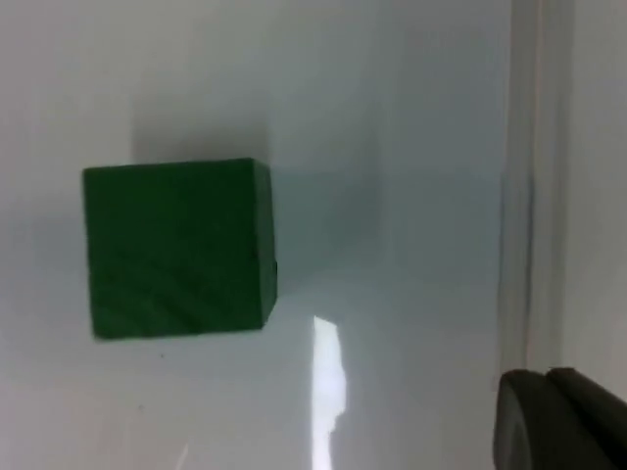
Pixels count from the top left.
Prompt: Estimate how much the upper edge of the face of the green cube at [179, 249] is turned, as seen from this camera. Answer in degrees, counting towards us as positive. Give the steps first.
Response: Normal (right, down, forward): x=-0.05, y=0.01, z=-1.00
Result: 2

